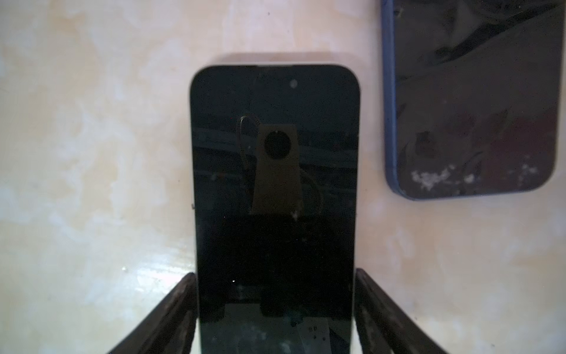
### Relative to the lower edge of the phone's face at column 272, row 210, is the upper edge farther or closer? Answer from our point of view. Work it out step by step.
Normal (right, down, forward): (0.04, 0.13, -0.99)
Result: closer

